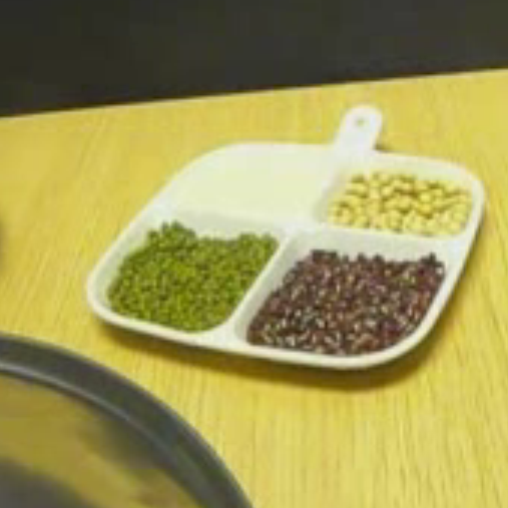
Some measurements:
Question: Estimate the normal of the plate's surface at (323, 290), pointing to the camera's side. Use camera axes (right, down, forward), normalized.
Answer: (-0.17, -0.77, -0.62)

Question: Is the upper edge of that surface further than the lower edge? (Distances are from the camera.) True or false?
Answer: true

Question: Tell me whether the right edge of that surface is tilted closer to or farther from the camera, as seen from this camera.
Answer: closer to the camera

